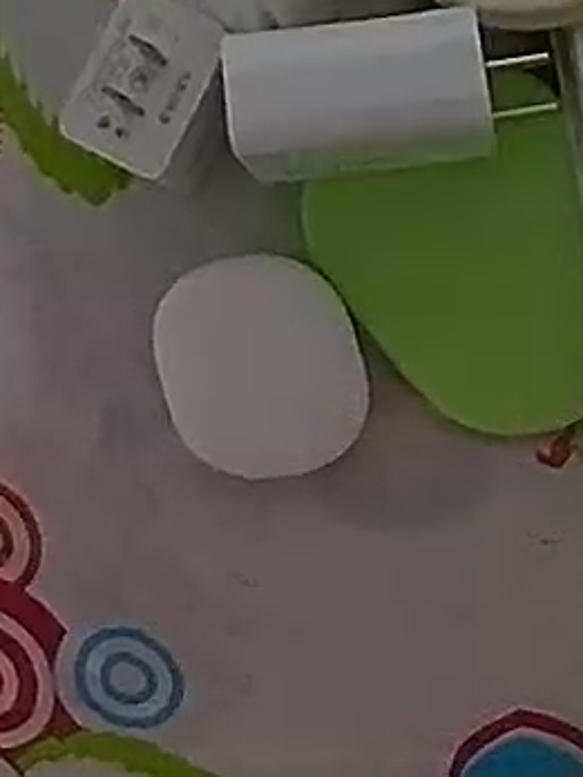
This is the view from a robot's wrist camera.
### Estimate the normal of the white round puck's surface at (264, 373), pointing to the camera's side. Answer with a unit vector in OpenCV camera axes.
[-0.08, 0.03, -1.00]

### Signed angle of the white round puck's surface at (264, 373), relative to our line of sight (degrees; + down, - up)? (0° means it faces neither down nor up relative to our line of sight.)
1

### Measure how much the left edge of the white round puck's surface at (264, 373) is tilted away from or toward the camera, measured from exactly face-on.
Away from the camera by 6 degrees.

